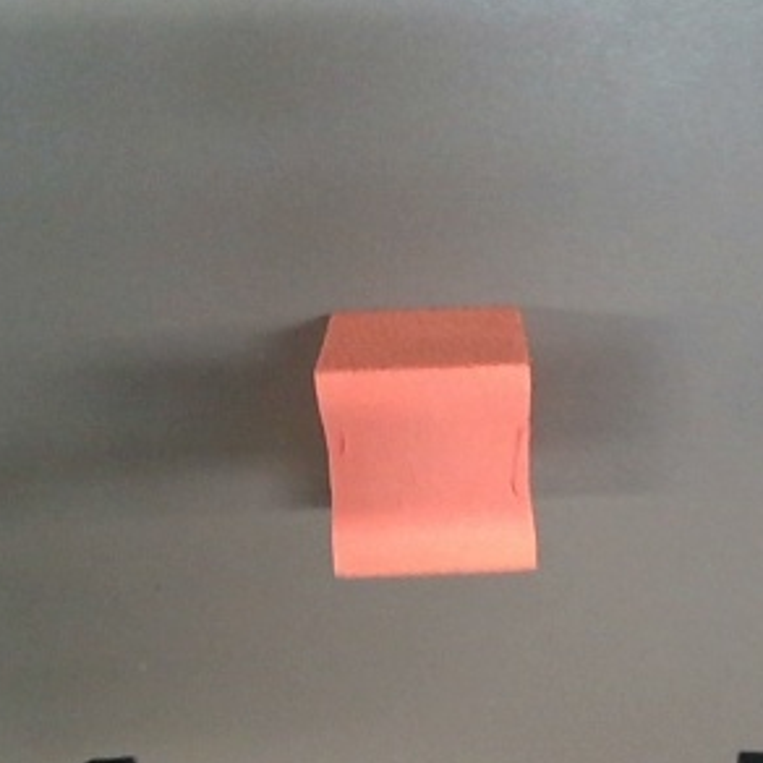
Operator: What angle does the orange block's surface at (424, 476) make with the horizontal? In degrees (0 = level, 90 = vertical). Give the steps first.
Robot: Normal (right, down, forward): x=-0.09, y=0.24, z=-0.97
Up: x=-0.06, y=0.32, z=-0.95
Result: 5°
